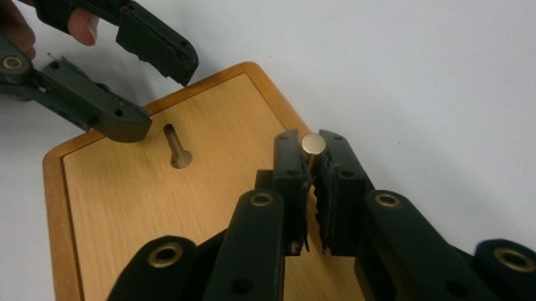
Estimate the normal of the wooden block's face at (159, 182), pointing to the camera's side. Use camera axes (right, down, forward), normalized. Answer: [-0.11, -0.49, -0.86]
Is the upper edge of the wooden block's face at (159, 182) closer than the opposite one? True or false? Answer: false
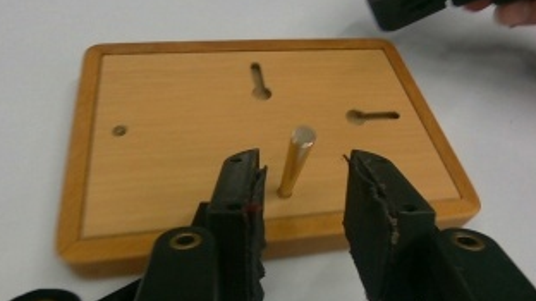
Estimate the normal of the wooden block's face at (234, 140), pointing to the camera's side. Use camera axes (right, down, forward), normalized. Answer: [0.10, -0.62, -0.78]
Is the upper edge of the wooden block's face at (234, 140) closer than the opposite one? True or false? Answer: false
